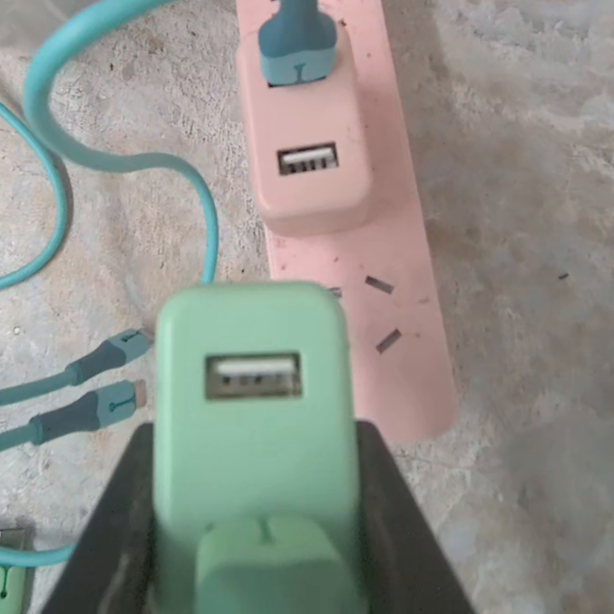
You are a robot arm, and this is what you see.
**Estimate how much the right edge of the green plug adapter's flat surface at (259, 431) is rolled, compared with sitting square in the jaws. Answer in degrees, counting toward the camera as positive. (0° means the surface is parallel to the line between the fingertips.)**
-3

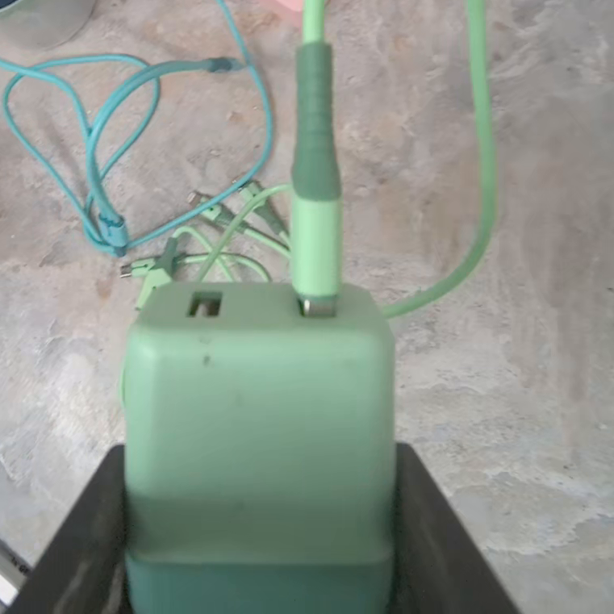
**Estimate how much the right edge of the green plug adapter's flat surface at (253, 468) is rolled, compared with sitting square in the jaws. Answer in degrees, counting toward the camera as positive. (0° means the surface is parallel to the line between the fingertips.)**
1

